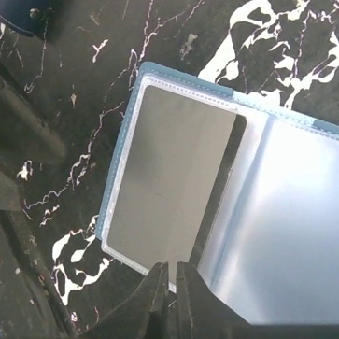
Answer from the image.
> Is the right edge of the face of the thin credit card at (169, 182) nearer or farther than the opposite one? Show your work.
Normal (right, down, forward): (-0.52, 0.05, -0.85)
Result: Nearer.
